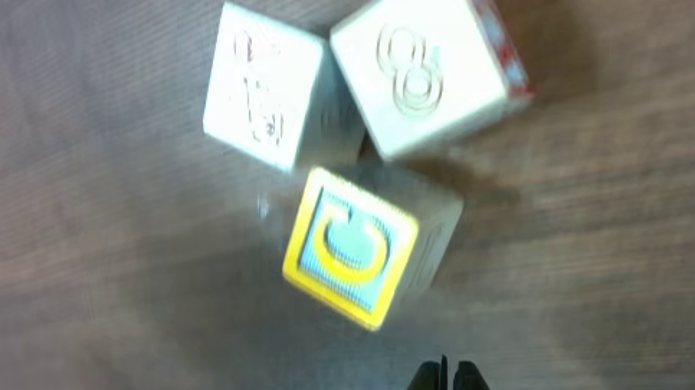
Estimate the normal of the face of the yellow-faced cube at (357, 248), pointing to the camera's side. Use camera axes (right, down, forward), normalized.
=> [-0.51, 0.18, -0.84]
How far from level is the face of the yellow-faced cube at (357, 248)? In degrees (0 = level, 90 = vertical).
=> 2 deg
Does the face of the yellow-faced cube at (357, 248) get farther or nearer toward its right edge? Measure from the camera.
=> nearer
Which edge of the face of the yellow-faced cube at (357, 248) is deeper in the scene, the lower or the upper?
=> the lower edge
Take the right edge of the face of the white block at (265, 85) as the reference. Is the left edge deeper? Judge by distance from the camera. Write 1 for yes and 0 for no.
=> 1
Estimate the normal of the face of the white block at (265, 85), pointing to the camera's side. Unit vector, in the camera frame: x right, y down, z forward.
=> [-0.53, 0.16, -0.83]
